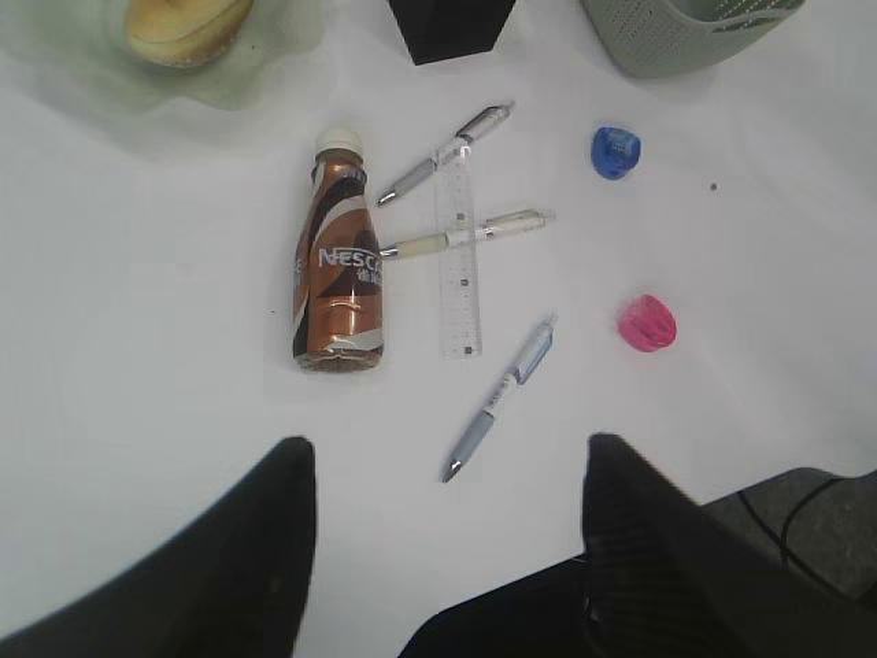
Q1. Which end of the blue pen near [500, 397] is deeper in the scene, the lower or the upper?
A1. upper

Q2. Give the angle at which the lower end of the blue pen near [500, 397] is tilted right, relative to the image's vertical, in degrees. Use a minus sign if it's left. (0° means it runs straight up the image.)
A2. -35

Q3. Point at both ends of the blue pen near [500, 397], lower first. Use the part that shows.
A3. [442, 481] and [557, 316]

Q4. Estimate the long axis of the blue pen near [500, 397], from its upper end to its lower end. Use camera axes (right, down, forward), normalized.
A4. (-0.58, 0.73, -0.36)

